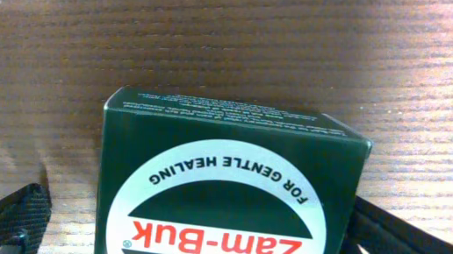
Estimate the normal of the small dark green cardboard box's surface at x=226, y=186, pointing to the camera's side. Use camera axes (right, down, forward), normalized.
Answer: [0.18, 0.28, -0.95]
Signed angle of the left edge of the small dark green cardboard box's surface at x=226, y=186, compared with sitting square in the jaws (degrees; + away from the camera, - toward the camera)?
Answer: 0
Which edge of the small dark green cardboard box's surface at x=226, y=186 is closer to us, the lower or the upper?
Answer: upper
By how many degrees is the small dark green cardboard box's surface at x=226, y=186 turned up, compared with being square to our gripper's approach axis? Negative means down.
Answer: 16
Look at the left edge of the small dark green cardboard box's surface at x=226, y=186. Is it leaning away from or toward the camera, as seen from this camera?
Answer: toward
